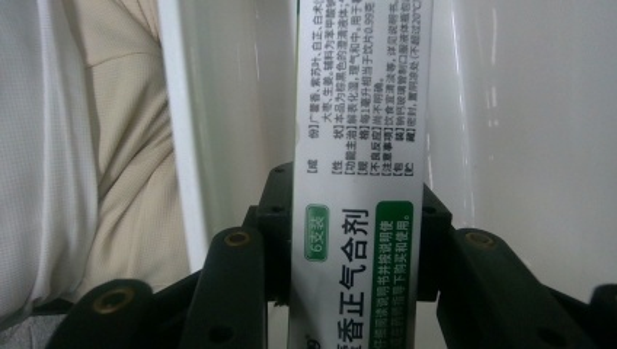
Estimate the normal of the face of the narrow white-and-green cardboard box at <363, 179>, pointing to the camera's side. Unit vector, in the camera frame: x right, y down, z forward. [-0.04, 0.07, -1.00]
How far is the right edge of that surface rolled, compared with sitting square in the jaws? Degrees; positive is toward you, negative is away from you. 3
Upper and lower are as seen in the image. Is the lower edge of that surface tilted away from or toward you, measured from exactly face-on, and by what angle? 5° away from me.
